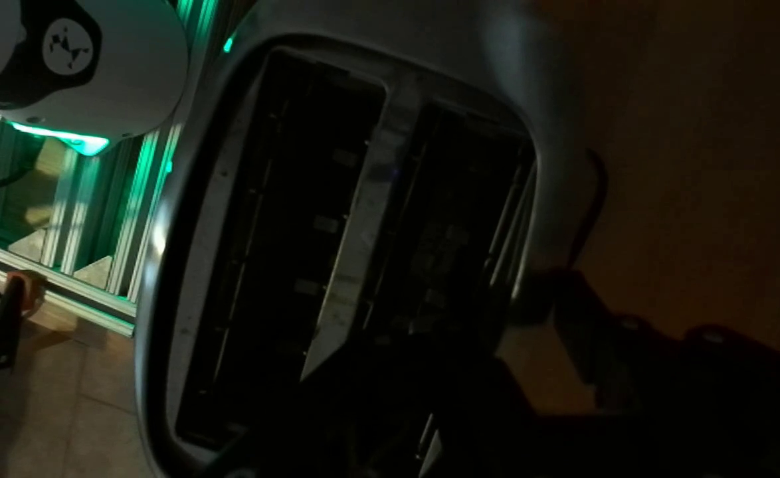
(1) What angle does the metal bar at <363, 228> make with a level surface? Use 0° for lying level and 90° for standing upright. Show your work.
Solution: Ends: upper <411, 76>; lower <315, 381>
Axis, lower to upper (right, down, forward): x=0.30, y=-0.93, z=-0.23
Up: x=-0.23, y=0.15, z=-0.96
Result: 1 degree
